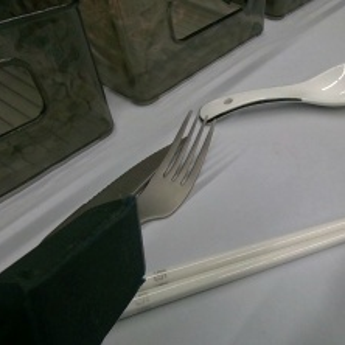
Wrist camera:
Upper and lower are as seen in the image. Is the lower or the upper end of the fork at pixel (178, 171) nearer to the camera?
the lower end

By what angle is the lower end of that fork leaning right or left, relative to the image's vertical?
33 degrees left

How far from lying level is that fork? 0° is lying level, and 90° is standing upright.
0 degrees

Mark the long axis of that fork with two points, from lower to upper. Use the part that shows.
(143, 223) and (211, 120)

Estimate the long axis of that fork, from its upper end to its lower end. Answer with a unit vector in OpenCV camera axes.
[-0.45, 0.70, -0.56]

